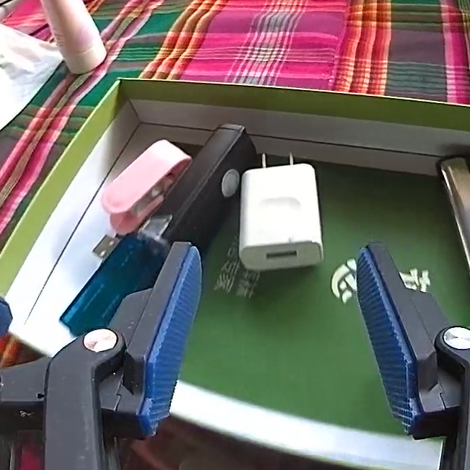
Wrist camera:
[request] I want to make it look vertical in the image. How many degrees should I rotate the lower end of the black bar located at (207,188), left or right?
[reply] turn it right by 29°
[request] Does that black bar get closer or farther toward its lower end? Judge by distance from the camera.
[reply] closer
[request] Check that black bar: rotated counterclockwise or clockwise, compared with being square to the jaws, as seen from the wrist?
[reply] clockwise
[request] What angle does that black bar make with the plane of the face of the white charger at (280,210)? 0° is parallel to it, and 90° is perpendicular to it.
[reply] 6°
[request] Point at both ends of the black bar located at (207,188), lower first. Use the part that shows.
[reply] (174,250) and (242,127)
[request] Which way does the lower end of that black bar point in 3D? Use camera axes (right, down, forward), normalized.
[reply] (-0.43, 0.86, -0.29)
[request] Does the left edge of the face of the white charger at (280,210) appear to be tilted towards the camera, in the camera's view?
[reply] no
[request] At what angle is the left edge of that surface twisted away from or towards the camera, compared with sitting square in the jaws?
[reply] away by 8°
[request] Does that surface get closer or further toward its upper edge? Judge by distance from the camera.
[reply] further
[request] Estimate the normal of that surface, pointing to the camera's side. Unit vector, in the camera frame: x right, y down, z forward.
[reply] (-0.20, -0.51, -0.84)
